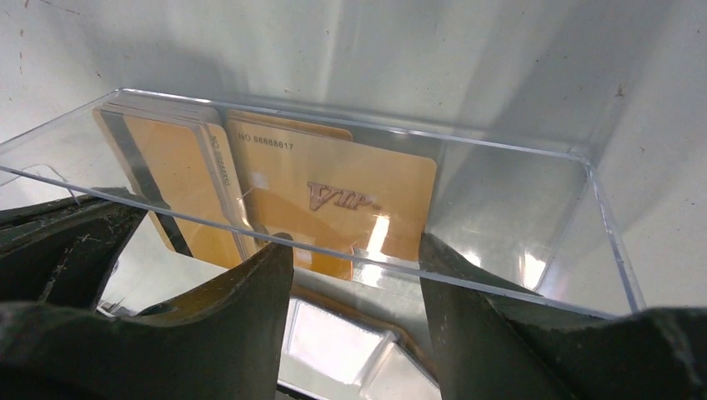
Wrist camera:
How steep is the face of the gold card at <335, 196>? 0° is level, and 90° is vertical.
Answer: 16 deg.
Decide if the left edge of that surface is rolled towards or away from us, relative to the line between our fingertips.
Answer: Away.
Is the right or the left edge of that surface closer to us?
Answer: Right.
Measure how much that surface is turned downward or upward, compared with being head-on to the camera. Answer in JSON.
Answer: {"direction": "down", "degrees": 25}
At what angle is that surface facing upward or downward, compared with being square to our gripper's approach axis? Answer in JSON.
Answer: {"direction": "up", "degrees": 25}
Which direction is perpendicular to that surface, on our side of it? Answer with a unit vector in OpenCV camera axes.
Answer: (-0.25, 0.41, -0.87)
